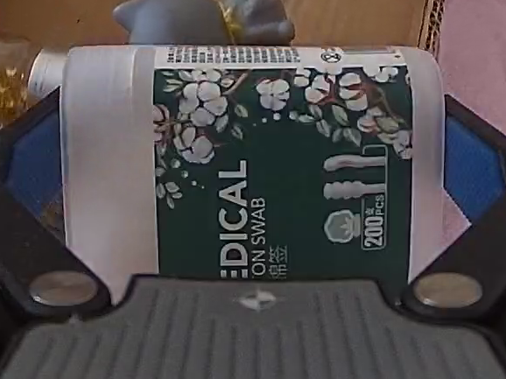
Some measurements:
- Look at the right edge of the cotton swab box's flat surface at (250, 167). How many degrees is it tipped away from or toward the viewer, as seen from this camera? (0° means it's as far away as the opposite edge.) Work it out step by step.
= Normal (right, down, forward): x=0.04, y=0.20, z=-0.98
Result: 2° away
